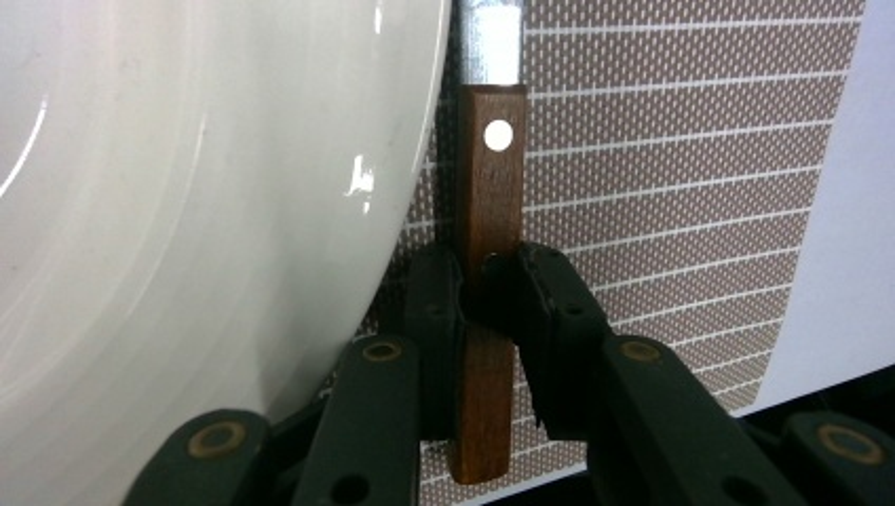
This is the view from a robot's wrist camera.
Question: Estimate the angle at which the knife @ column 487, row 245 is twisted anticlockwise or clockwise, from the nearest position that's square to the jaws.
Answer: 0 degrees

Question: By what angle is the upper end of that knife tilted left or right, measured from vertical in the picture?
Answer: 2 degrees right

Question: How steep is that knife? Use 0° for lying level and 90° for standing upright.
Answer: 4 degrees

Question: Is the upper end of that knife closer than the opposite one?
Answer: yep

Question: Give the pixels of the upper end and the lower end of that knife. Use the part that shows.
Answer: column 495, row 0 and column 479, row 485

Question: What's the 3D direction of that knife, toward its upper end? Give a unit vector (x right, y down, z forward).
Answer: [0.01, -0.96, -0.29]

